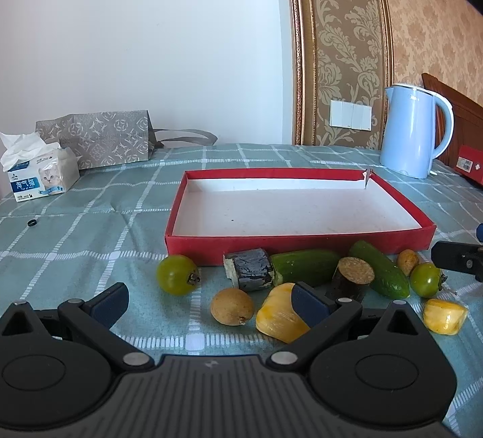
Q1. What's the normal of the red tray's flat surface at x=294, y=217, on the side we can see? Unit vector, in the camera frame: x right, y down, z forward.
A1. x=0.03, y=-0.86, z=-0.51

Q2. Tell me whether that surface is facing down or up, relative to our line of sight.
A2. up

